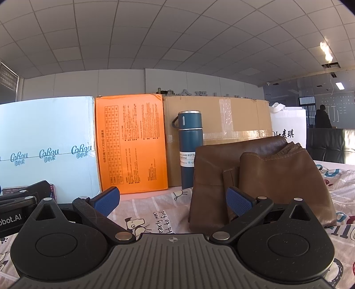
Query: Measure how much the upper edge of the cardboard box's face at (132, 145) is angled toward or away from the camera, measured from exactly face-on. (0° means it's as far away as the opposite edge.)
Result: Toward by 2 deg.
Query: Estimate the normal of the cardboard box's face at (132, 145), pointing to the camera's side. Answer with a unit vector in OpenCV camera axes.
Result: x=0.24, y=0.03, z=-0.97
